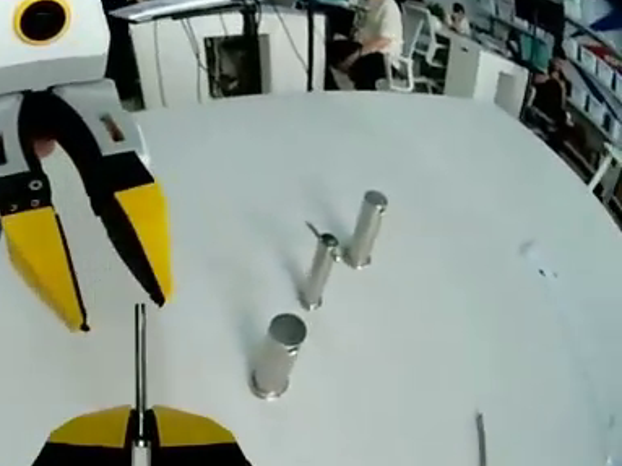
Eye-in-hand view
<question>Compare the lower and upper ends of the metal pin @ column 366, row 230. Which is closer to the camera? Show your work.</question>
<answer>Ends: upper column 377, row 191; lower column 354, row 268
Axis, lower to upper (right, down, forward): (0.16, -0.76, -0.63)
Result: The upper end.</answer>
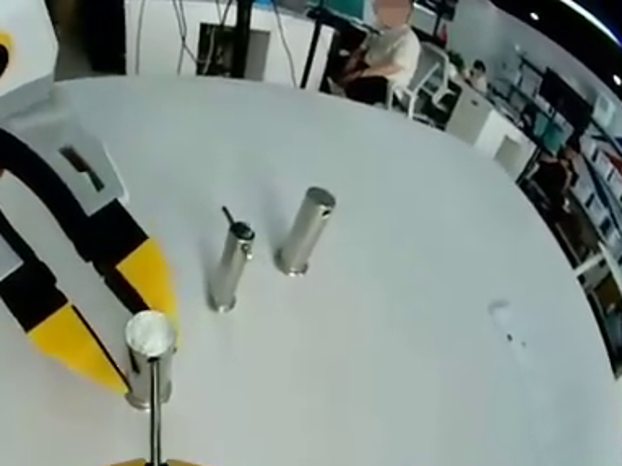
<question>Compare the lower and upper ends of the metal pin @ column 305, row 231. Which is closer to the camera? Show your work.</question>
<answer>Ends: upper column 324, row 190; lower column 284, row 273
Axis, lower to upper (right, down, forward): (0.38, -0.70, -0.60)
Result: The upper end.</answer>
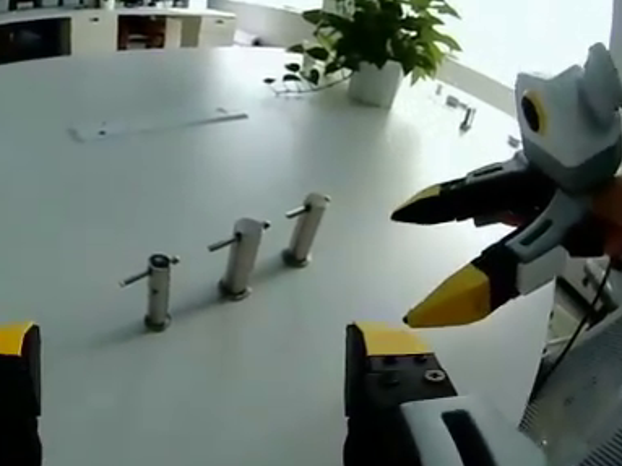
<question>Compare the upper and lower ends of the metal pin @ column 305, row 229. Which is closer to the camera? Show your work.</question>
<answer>Ends: upper column 317, row 192; lower column 292, row 266
Axis, lower to upper (right, down, forward): (0.27, -0.78, -0.56)
Result: The upper end.</answer>
